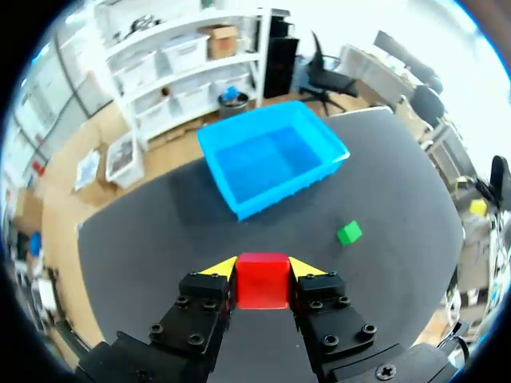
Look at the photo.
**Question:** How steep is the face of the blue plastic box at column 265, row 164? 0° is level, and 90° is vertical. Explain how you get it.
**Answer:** Normal (right, down, forward): (0.05, -0.41, -0.91)
Up: (0.04, -0.44, -0.90)
Result: 2°

